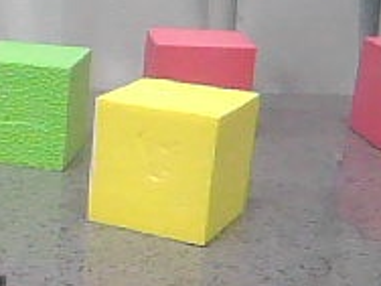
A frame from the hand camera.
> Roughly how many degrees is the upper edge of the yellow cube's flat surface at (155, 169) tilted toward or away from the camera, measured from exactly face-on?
Toward the camera by 16 degrees.
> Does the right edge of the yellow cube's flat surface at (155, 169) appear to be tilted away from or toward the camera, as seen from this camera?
Toward the camera.
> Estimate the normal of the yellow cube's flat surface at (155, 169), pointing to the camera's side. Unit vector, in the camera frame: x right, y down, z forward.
x=-0.34, y=0.23, z=-0.91
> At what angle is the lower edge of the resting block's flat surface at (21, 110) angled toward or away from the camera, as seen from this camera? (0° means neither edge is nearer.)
Away from the camera by 14 degrees.
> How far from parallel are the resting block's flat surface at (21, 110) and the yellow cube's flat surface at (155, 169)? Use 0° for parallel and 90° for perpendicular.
14 degrees.
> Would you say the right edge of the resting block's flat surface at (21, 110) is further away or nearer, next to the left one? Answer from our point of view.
Nearer.
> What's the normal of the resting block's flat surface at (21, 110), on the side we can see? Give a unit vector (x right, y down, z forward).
x=-0.10, y=0.27, z=-0.96
